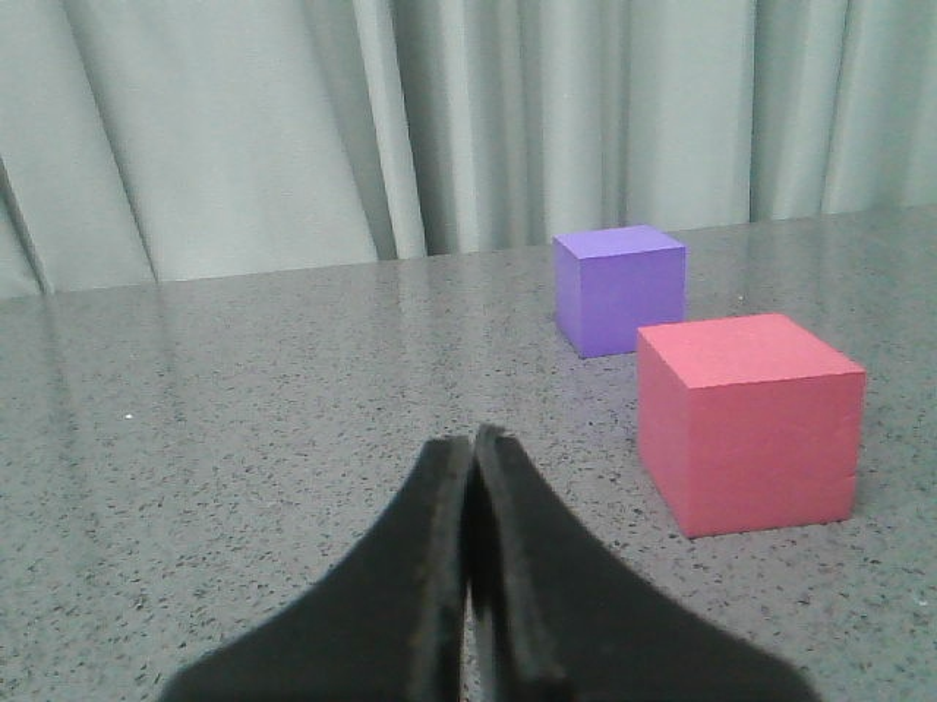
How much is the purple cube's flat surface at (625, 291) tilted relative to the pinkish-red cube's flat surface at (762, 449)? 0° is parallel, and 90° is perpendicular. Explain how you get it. Normal (right, down, forward): [0.12, 0.38, -0.92]
Other normal: [0.03, 0.38, -0.92]
Result: 5°.
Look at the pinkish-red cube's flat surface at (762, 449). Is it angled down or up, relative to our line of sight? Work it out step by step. Normal (right, down, forward): [0.03, 0.38, -0.92]
Result: Down.
